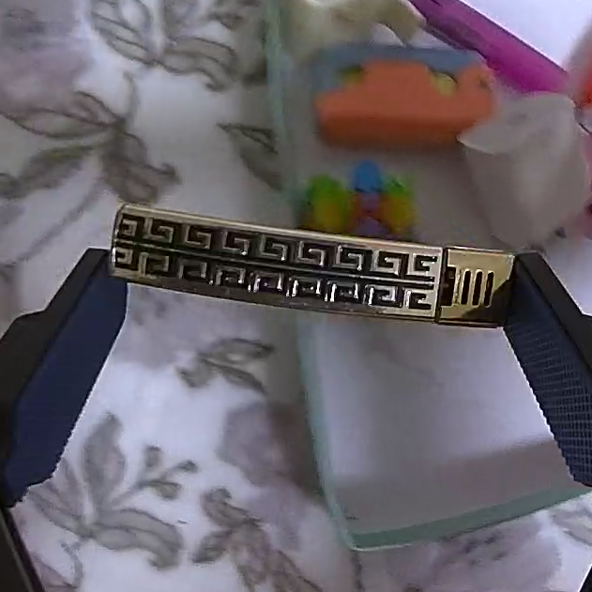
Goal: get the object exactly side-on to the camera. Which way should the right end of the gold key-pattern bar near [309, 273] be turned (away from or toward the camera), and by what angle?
turn it 5° toward the camera
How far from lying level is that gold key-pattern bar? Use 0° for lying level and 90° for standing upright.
2°
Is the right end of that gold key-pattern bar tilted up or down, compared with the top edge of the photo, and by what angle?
8° down
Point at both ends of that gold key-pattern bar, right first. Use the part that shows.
[509, 293] and [110, 238]
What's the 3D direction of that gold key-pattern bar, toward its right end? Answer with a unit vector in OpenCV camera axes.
[0.99, 0.14, 0.06]
